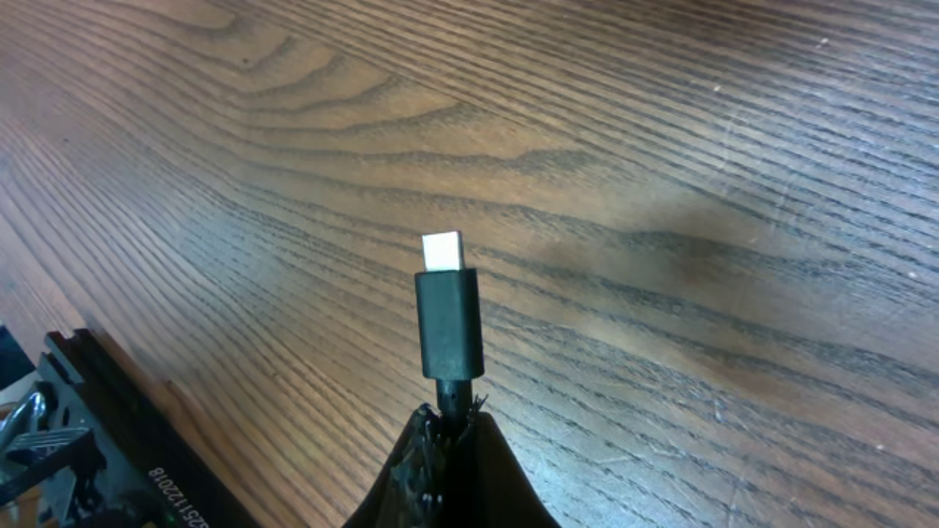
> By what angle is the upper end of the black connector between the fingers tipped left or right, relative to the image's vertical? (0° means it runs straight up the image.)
left by 5°
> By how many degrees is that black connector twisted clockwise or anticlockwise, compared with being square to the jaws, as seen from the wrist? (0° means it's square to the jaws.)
anticlockwise by 6°
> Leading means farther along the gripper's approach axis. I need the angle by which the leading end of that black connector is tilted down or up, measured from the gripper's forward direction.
up by 63°
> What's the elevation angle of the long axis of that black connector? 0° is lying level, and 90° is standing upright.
0°
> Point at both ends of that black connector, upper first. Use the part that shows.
(443,233) and (459,431)
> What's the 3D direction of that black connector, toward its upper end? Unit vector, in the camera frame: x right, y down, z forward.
[-0.08, -1.00, 0.03]
